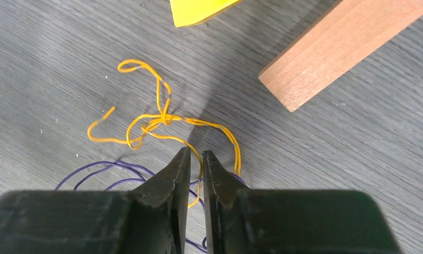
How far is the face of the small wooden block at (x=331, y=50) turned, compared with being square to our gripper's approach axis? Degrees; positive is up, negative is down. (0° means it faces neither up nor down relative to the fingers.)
25
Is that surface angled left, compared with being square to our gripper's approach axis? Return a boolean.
True
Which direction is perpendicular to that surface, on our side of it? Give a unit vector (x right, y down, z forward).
(-0.21, 0.41, -0.89)
